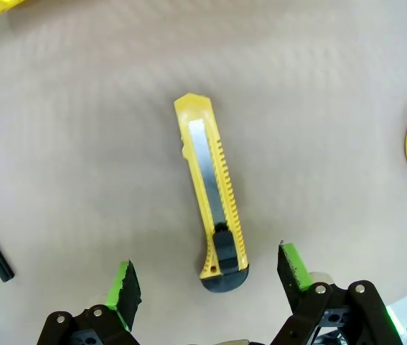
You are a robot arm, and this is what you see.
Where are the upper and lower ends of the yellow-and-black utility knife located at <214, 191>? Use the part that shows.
<191, 92> and <234, 289>
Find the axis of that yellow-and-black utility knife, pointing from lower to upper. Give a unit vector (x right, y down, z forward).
x=-0.22, y=-0.96, z=-0.18
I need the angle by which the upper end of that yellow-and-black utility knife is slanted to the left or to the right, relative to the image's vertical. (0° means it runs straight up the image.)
12° to the left.
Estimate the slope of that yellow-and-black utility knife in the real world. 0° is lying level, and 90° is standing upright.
5°.
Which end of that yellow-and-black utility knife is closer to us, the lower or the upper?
The upper end.
